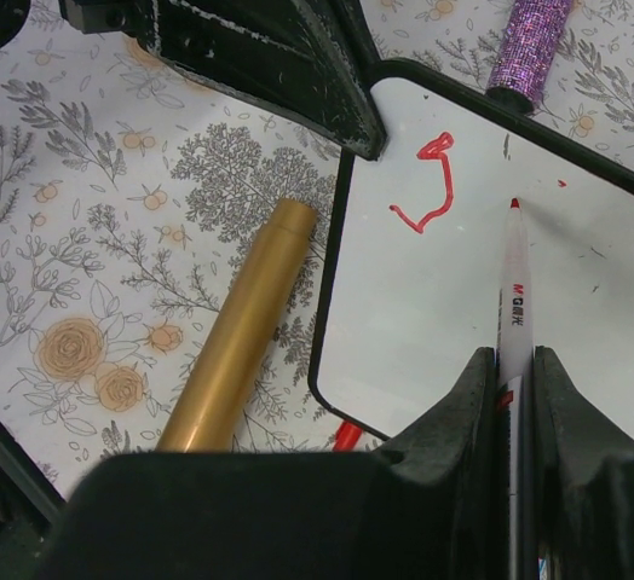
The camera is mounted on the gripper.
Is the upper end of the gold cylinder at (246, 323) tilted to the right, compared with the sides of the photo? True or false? True.
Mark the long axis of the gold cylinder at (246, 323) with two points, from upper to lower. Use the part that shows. (299, 203) and (188, 457)
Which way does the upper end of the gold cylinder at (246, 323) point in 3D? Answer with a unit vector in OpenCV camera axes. (0.36, -0.92, 0.15)
